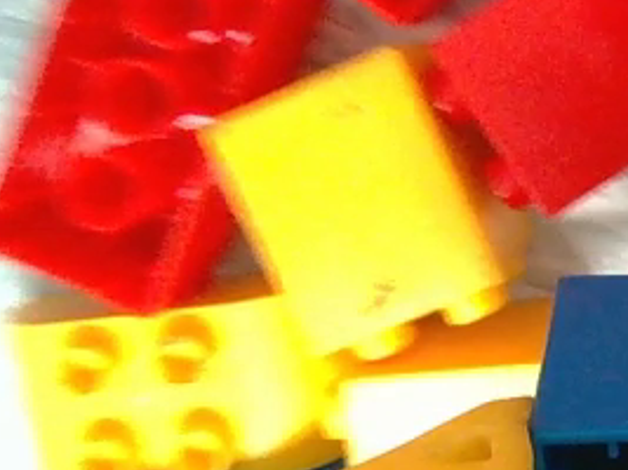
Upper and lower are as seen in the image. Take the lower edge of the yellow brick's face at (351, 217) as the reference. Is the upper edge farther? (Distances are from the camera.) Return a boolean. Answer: false
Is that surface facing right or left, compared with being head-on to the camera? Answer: left
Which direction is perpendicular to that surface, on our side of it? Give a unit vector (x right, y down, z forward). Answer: x=-0.36, y=0.25, z=-0.90
